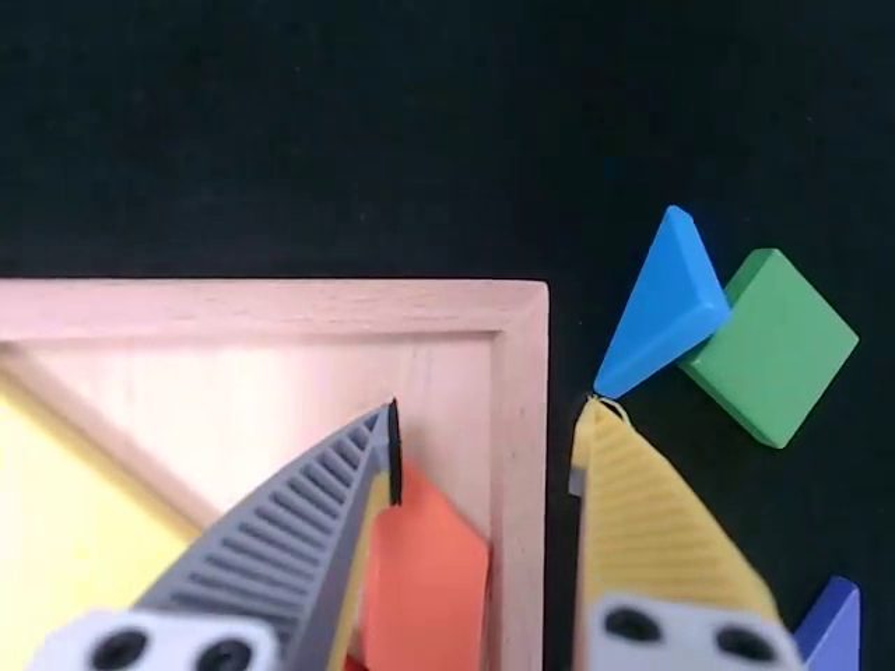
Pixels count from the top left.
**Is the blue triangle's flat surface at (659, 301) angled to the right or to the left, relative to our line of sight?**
to the left

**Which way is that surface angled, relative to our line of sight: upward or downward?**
upward

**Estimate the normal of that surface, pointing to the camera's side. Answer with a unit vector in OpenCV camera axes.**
[-0.78, -0.34, -0.53]

